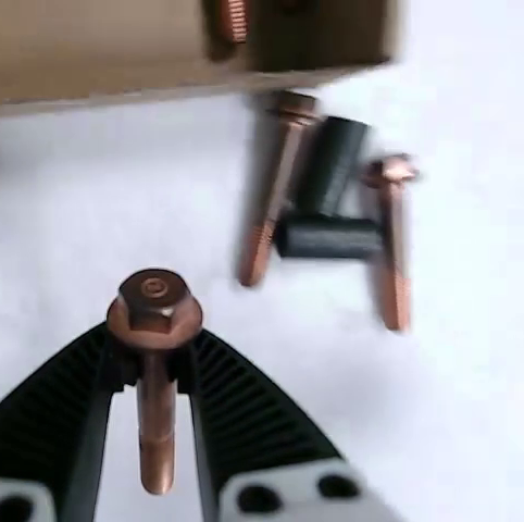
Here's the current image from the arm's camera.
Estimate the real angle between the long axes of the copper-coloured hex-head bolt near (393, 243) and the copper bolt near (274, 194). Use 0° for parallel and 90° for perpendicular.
25 degrees.
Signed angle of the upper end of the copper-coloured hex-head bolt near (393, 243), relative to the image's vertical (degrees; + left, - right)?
3
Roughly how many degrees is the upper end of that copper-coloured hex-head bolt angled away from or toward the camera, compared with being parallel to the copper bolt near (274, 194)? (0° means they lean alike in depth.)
Toward by 11 degrees.
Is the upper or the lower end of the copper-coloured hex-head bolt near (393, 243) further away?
Lower.
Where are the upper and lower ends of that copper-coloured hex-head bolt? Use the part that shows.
(388, 155) and (397, 331)
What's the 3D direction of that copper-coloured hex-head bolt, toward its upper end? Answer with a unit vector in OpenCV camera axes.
x=-0.14, y=-0.90, z=-0.40
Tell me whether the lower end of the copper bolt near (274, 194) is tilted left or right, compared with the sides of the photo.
Left.
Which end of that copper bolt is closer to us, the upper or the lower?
Upper.
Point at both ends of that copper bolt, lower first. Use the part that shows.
(246, 286) and (306, 95)
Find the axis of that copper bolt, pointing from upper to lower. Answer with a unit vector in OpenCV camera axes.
x=-0.28, y=0.91, z=0.32
